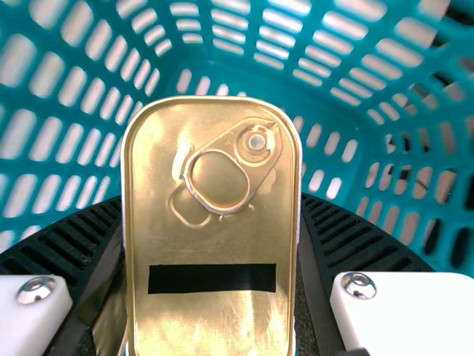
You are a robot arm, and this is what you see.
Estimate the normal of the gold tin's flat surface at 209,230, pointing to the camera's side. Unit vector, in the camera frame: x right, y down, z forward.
x=0.06, y=0.06, z=-1.00
